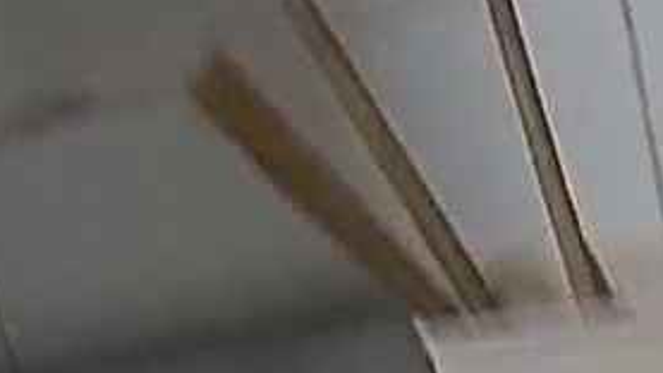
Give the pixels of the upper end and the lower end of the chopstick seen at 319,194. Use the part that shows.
194,63 and 446,325
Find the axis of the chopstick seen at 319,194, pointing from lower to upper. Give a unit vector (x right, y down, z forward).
[-0.67, -0.70, -0.22]
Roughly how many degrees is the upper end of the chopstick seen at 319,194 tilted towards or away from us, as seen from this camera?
13 degrees towards
